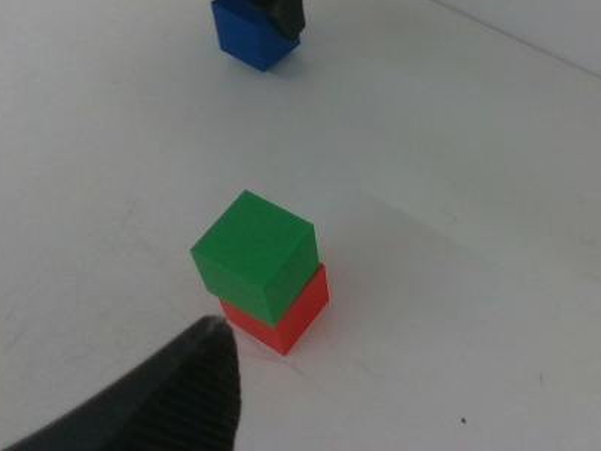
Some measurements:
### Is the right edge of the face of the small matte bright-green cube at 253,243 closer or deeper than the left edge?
Closer.

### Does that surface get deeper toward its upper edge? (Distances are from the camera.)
Yes.

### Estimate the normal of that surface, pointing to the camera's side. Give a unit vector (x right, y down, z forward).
x=-0.07, y=-0.49, z=-0.87

